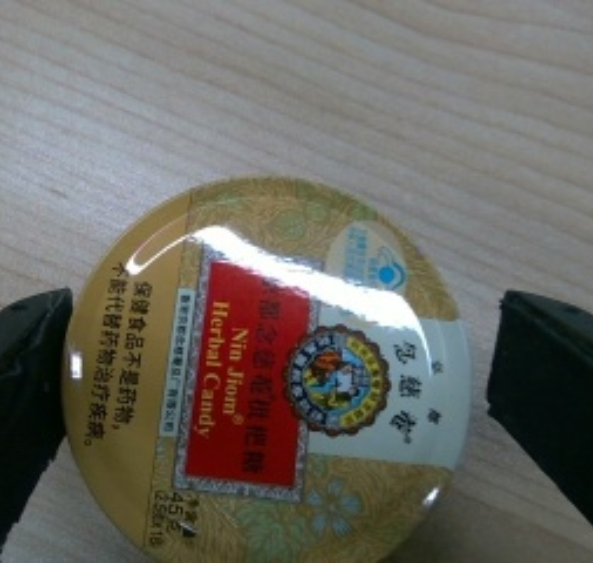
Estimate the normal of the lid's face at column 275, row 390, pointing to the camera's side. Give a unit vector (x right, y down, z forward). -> x=0.11, y=-0.16, z=-0.98
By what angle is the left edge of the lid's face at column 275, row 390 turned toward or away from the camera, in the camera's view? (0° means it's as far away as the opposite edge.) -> Toward the camera by 4°.
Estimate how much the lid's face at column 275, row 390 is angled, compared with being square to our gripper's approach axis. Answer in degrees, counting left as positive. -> 0
